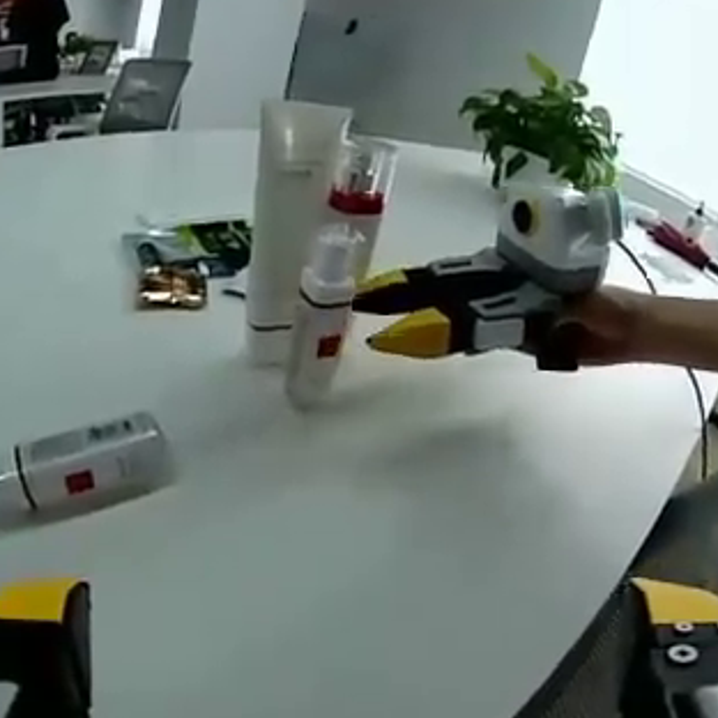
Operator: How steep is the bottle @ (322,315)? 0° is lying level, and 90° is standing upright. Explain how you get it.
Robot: Ends: upper (342,223); lower (303,408)
Axis, lower to upper (right, down, forward): [0.22, -0.85, -0.48]
Up: [0.21, -0.80, -0.56]
Result: 85°
